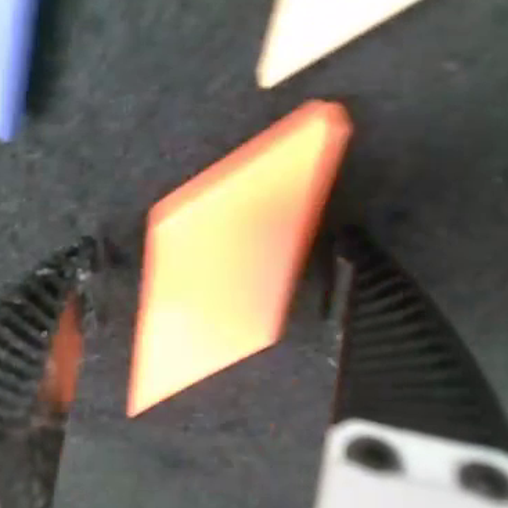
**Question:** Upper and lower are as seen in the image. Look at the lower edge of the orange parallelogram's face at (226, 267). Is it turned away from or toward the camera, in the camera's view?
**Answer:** Away from the camera

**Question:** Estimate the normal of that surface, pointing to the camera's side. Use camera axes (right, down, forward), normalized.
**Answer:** (0.02, 0.62, -0.78)

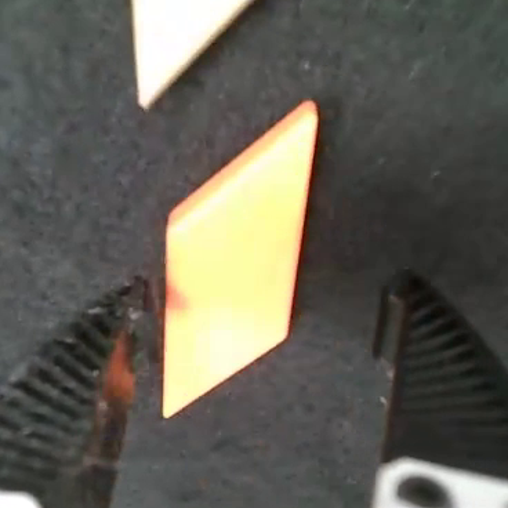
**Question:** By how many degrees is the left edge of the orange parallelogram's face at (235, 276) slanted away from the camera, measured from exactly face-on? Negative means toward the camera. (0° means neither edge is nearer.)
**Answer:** -2

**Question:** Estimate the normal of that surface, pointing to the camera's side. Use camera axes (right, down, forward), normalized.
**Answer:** (0.06, 0.54, -0.84)

